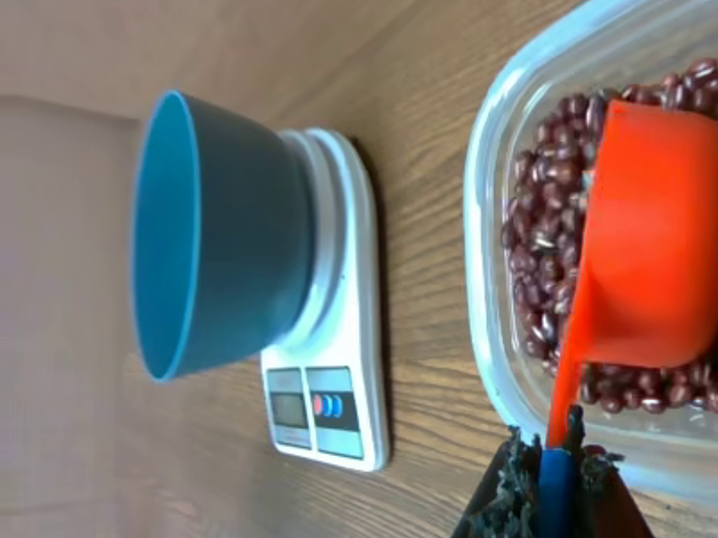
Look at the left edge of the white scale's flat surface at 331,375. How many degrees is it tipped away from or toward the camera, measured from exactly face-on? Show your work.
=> Normal (right, down, forward): [-0.89, 0.05, -0.46]
Result: 66° away from the camera
